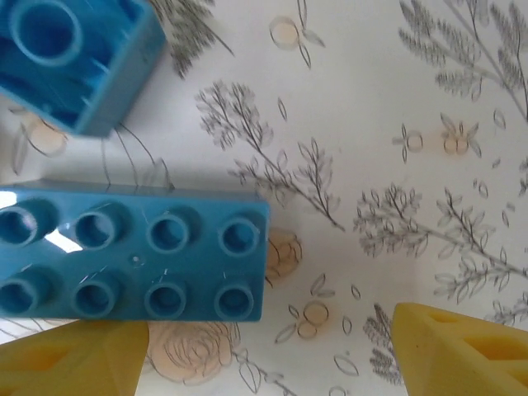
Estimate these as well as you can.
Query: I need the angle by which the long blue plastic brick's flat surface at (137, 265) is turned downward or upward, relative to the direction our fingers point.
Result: 19 deg up
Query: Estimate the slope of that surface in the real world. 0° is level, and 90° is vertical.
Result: 3 deg
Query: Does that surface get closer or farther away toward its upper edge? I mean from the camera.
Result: Closer
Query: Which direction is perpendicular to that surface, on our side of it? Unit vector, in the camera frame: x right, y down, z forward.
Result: [0.13, 0.10, -0.99]
